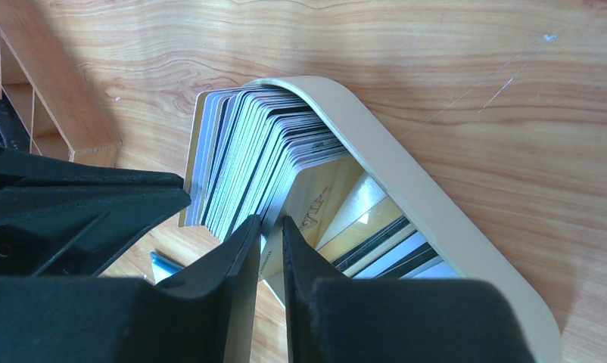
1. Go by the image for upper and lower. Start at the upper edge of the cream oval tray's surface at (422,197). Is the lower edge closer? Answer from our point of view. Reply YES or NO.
YES
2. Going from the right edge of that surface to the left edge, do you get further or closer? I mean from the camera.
closer
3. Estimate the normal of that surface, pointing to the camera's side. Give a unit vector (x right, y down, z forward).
x=0.57, y=-0.57, z=-0.59
